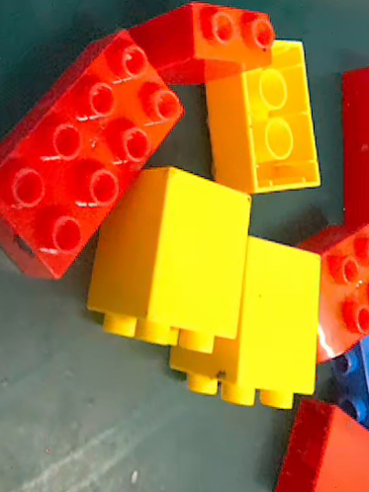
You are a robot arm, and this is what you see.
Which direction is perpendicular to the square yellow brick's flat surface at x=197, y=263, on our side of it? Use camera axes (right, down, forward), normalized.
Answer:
x=0.61, y=0.04, z=-0.79
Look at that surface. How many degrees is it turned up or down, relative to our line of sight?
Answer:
4° down
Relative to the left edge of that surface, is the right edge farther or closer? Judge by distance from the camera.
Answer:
farther
